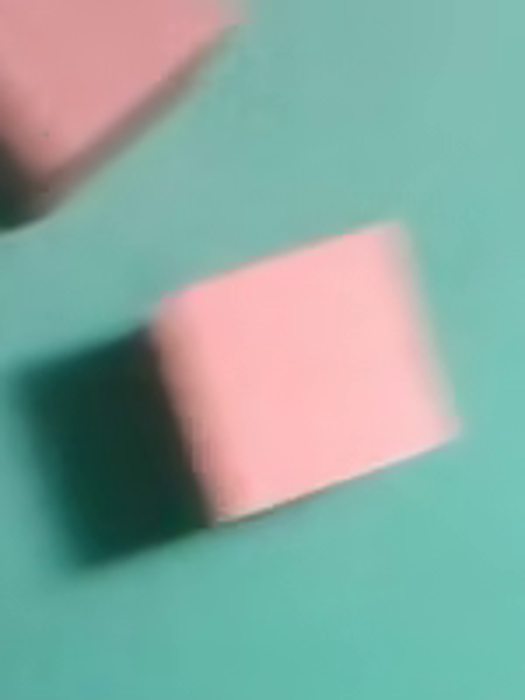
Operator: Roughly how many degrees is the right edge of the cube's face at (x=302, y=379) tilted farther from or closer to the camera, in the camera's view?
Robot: 6 deg farther from the camera.
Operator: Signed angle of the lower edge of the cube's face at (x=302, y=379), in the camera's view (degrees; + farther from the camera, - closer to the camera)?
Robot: -1
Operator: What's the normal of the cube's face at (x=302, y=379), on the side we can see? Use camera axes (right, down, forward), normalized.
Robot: [0.08, -0.04, -1.00]
